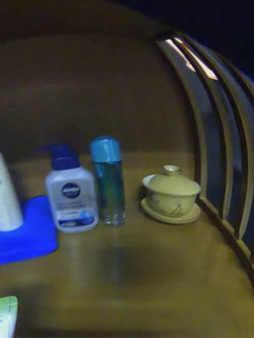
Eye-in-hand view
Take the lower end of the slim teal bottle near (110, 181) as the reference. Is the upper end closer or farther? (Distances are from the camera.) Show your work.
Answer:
Ends: upper (103, 136); lower (113, 226)
Axis, lower to upper (right, down, forward): (-0.01, -0.95, -0.32)
Result: Closer.
